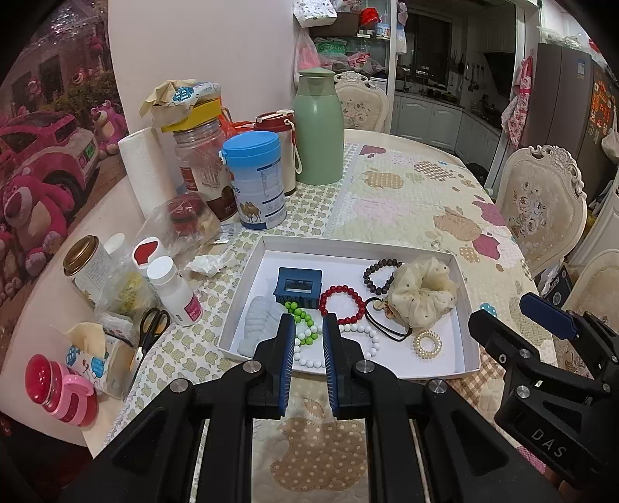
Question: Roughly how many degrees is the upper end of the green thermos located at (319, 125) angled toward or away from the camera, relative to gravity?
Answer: away from the camera by 7°

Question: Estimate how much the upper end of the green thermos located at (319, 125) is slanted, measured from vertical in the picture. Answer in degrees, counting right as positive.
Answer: -5

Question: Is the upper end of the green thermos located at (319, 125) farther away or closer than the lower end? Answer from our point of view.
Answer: closer

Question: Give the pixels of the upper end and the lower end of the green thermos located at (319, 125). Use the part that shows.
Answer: (314, 67) and (324, 185)

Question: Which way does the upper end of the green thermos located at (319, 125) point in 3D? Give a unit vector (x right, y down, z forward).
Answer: x=-0.10, y=-0.78, z=-0.62

